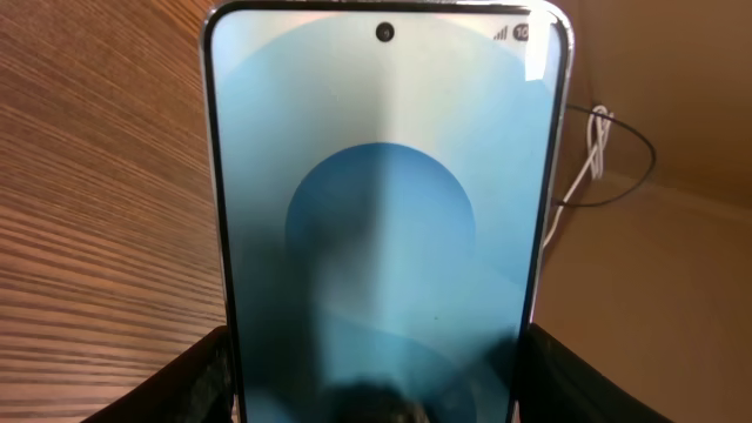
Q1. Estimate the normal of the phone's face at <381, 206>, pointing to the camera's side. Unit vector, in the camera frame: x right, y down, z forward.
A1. x=0.01, y=0.23, z=-0.97

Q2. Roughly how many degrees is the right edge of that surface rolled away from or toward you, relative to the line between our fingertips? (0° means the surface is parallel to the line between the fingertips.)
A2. away from me by 1°

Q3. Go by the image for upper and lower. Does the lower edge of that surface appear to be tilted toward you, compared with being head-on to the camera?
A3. no

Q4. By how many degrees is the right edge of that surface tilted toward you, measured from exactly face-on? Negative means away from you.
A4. -2

